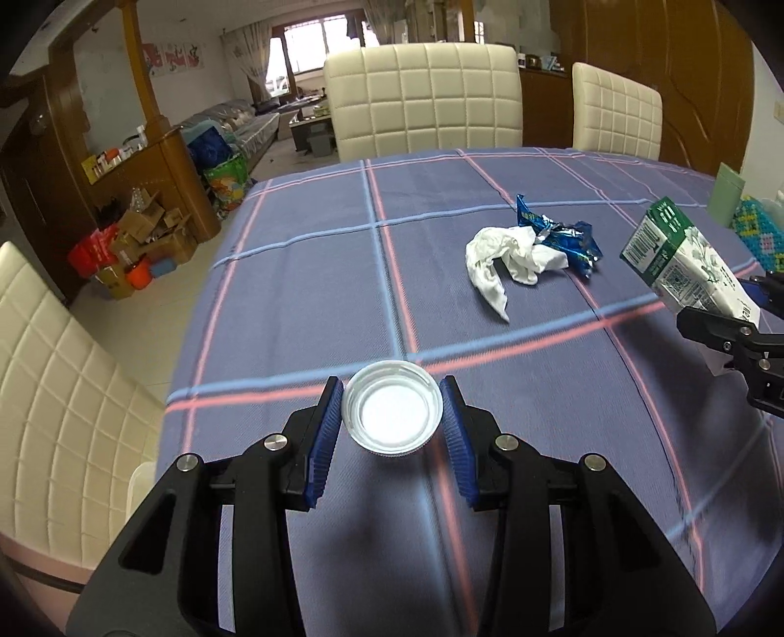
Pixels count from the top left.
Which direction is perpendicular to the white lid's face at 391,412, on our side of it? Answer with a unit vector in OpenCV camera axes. (-0.02, -0.60, -0.80)
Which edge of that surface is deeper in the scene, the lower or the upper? The upper edge.
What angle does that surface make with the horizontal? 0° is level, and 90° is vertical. 6 degrees.
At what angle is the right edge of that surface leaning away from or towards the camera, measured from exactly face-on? 1 degree towards the camera.
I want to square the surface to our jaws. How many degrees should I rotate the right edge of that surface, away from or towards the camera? Turn it 2 degrees away from the camera.
